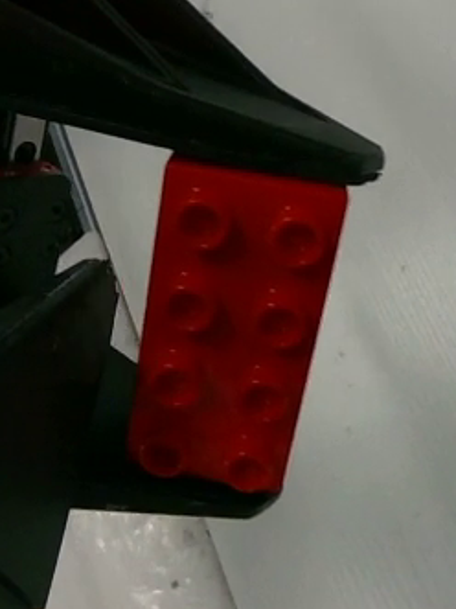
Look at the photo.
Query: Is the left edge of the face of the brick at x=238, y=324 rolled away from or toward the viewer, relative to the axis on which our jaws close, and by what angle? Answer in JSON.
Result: {"direction": "away", "degrees": 1}
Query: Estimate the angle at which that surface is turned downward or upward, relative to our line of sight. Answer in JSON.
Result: {"direction": "down", "degrees": 27}
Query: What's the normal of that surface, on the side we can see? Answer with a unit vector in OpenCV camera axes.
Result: [-0.12, 0.43, -0.90]
